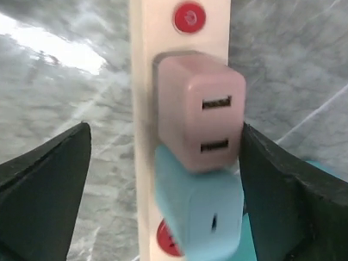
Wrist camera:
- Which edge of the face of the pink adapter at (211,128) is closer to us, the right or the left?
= The left edge
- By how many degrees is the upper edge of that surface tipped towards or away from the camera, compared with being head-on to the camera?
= Towards the camera by 27 degrees
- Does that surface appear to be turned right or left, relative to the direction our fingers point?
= Right
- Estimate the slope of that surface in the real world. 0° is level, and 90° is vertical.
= 17 degrees
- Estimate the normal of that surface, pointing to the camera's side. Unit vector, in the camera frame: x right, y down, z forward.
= [0.28, 0.42, -0.86]
